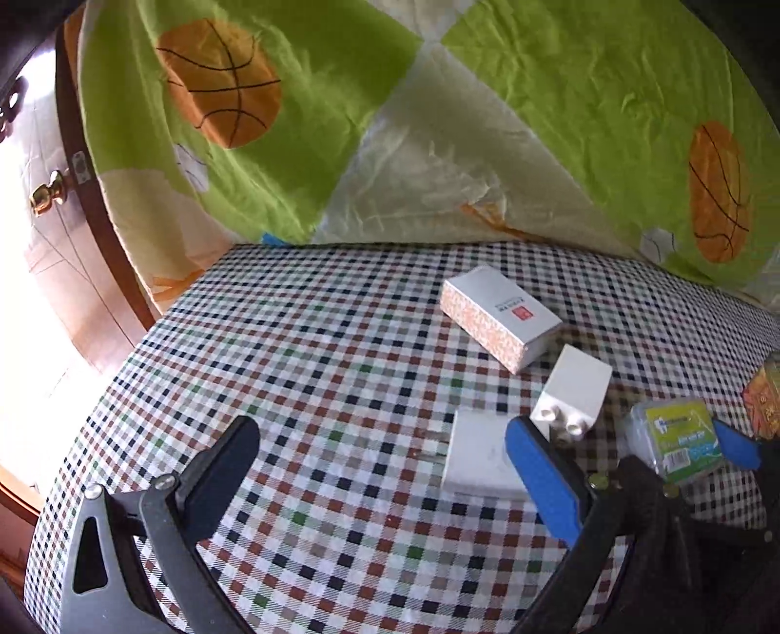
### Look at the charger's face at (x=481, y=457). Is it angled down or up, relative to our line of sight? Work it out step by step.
Normal (right, down, forward): x=-0.09, y=-0.73, z=-0.68
Result: Up.

